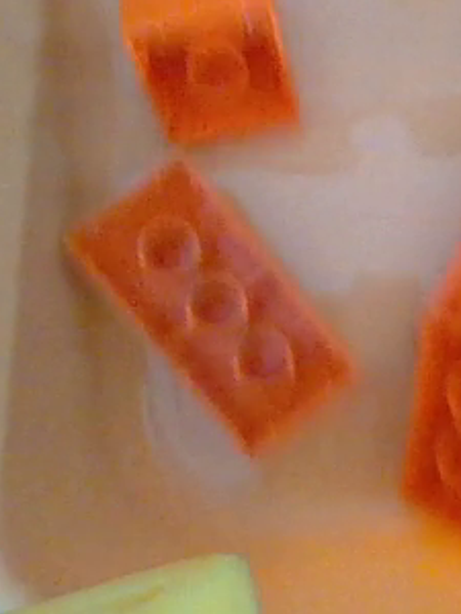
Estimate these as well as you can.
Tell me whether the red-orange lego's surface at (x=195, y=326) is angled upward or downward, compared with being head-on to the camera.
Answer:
Down
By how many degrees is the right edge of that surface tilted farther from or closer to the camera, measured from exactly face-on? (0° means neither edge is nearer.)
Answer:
16 degrees closer
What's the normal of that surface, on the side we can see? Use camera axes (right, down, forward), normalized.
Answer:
(-0.23, 0.14, -0.96)
